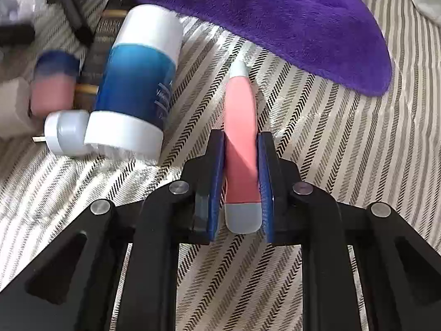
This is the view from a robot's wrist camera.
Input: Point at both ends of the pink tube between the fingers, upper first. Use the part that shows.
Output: [239, 58] and [242, 234]
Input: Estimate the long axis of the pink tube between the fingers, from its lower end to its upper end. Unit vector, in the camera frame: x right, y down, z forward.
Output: x=0.01, y=-0.98, z=0.21
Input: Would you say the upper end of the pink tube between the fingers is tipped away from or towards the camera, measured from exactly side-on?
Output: Away
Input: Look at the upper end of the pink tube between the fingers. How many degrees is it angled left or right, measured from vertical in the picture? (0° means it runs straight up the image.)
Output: 1° left
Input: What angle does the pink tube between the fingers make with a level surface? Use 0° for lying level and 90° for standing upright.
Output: 2°
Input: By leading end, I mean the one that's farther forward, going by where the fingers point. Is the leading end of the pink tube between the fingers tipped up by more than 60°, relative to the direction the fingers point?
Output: No
